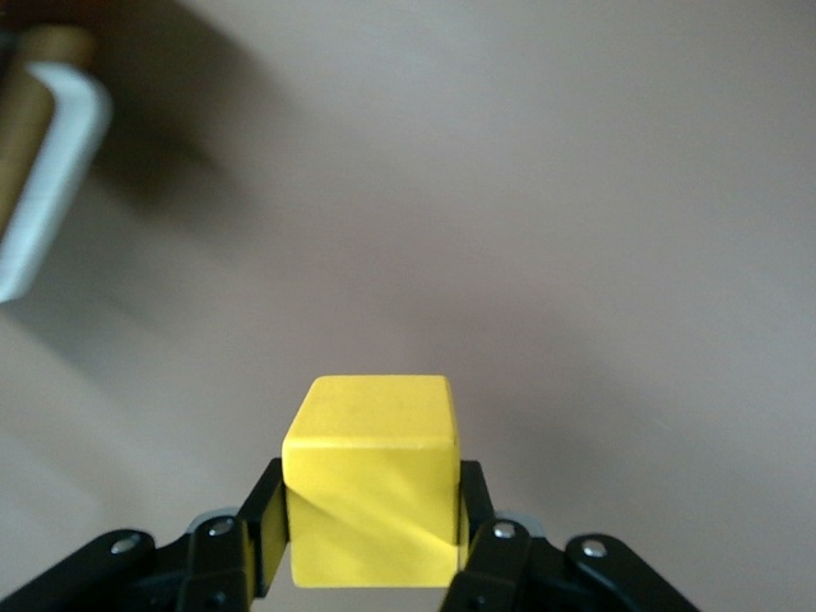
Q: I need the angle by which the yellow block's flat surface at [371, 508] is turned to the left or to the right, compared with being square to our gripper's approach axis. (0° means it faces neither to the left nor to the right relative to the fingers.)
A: 0°.
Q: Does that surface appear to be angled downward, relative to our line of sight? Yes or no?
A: Yes.
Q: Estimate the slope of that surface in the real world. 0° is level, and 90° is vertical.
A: 12°.
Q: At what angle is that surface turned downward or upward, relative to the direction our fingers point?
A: Down by 3°.
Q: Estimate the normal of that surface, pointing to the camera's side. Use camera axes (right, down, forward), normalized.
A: (0.01, 0.17, -0.99)
